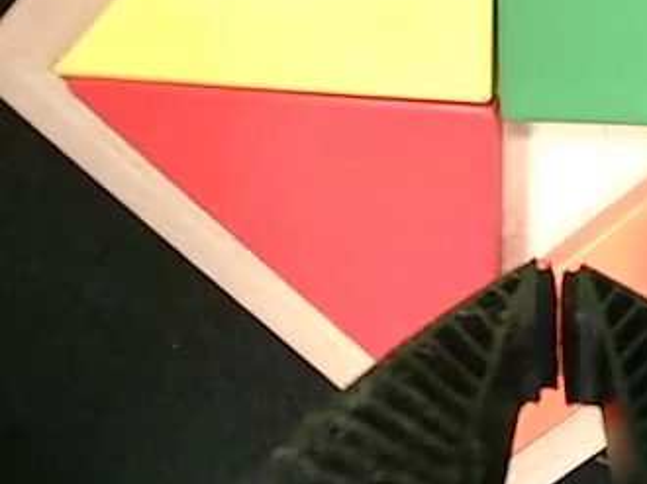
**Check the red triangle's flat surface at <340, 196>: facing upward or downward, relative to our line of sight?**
down

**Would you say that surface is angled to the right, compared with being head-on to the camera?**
no

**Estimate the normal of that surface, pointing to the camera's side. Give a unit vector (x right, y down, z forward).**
(-0.28, 0.45, -0.85)

